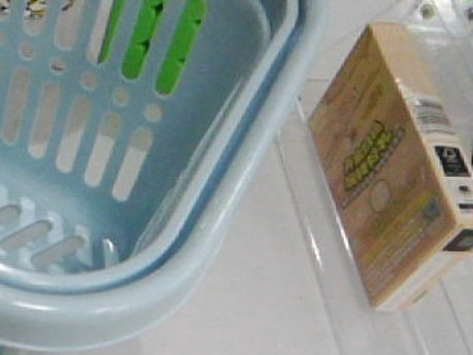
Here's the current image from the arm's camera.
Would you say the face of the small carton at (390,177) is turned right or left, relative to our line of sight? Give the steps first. Normal (right, down, forward): [-0.91, -0.07, -0.41]
Result: Left.
